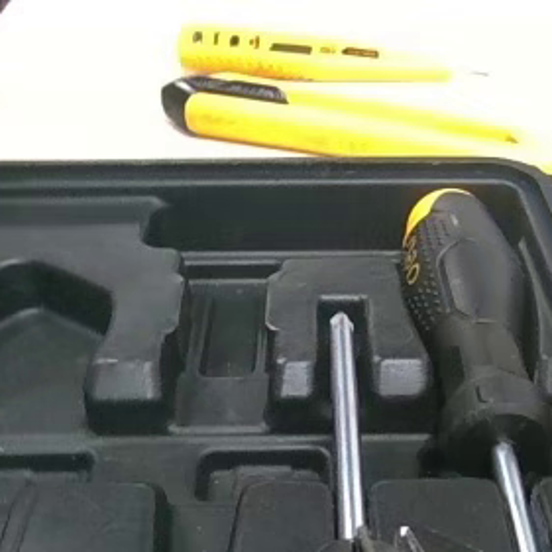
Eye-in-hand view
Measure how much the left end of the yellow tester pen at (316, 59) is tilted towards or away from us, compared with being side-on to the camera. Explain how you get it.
Ends: left (179, 46); right (451, 72)
Axis, right to left (right, down, forward): (-0.99, -0.08, 0.10)
Result: Away from us by 4 deg
